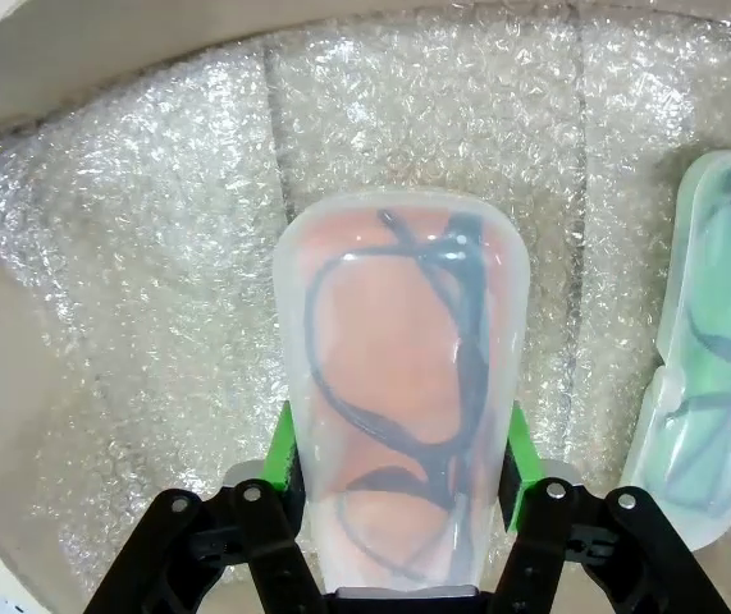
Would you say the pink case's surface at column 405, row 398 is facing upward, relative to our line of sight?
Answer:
No.
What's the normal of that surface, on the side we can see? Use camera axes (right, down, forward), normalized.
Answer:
x=-0.13, y=0.27, z=-0.95
